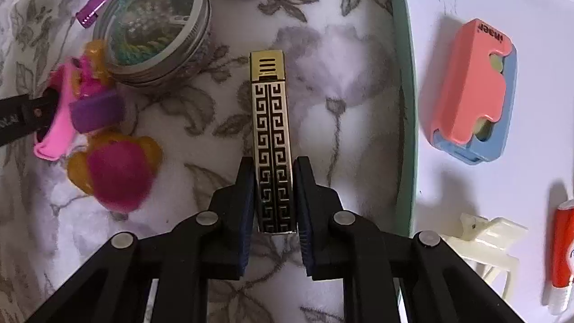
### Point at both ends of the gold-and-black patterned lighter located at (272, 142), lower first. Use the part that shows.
(277, 235) and (267, 50)

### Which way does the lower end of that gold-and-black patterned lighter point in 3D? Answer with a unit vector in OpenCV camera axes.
x=0.06, y=1.00, z=-0.06

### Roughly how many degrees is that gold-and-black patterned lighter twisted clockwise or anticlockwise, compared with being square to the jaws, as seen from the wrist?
4° anticlockwise.

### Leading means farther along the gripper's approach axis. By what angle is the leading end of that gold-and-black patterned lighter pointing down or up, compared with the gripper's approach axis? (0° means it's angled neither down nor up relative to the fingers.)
57° up.

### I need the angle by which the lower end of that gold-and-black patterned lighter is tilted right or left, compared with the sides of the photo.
3° right.

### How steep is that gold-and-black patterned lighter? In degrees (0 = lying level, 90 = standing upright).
2°.

